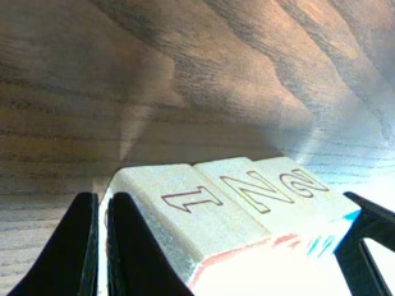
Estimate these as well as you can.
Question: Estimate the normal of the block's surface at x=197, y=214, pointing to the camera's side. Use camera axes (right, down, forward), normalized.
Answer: [0.41, -0.83, -0.37]

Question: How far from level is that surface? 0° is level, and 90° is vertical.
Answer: 90 deg

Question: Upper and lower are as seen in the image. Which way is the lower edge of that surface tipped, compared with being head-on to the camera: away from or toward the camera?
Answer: Toward

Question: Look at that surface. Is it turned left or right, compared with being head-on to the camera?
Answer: Right

